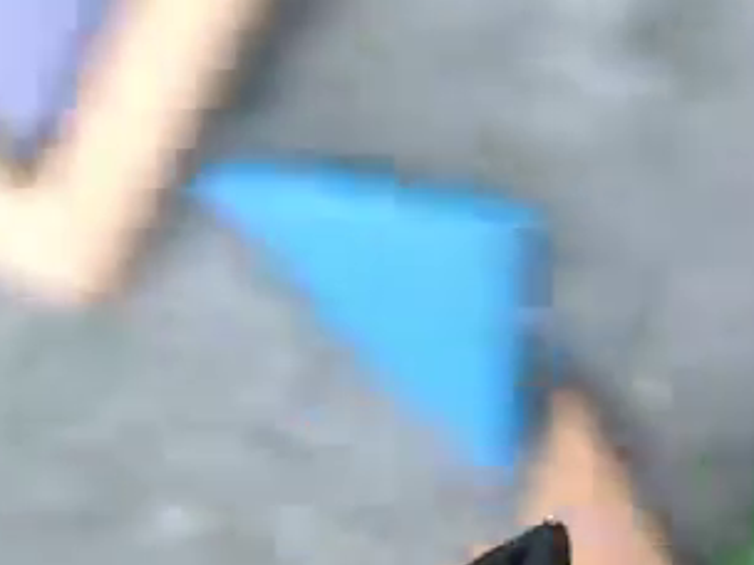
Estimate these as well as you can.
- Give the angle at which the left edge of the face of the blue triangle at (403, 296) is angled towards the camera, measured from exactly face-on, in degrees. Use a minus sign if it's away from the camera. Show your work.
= Normal (right, down, forward): (-0.29, 0.35, -0.89)
Result: -17
